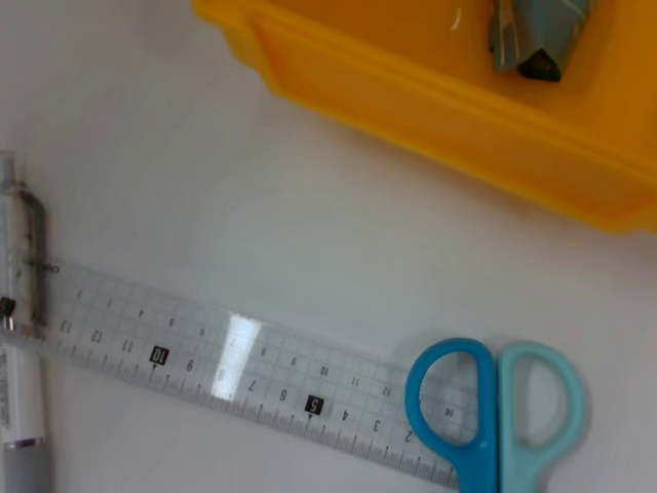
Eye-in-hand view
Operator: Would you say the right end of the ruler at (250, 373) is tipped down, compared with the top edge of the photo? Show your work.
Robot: Ends: right (469, 450); left (18, 294)
Result: yes
